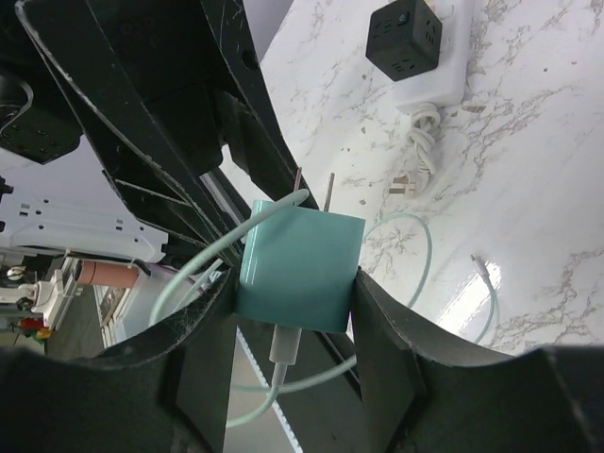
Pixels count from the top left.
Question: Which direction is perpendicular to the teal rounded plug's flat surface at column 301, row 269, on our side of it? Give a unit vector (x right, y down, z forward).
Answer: [0.05, -0.03, -1.00]

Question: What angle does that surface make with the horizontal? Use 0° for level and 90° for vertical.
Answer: 49°

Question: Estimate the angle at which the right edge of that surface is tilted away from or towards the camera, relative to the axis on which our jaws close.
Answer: Away by 2°

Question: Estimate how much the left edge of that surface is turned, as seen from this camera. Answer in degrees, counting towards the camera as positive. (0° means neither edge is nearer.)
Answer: 3

